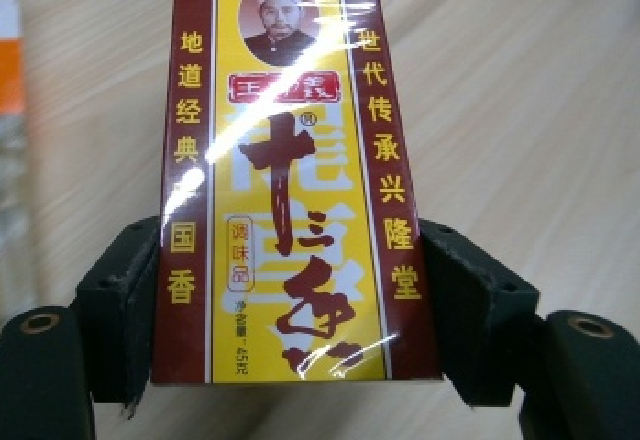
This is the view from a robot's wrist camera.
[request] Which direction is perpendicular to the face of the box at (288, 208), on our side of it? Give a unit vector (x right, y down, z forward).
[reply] x=0.15, y=-0.36, z=-0.92
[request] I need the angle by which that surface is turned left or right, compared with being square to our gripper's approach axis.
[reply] 1 deg left
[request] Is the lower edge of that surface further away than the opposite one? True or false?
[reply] false
